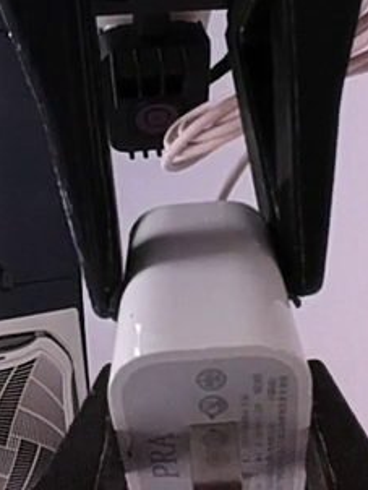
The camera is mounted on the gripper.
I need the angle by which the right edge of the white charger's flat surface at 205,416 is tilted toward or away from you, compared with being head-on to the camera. away from me by 2°
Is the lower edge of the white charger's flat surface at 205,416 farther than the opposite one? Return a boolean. true
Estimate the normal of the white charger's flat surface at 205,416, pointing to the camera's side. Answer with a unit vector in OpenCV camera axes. x=0.00, y=0.37, z=-0.93
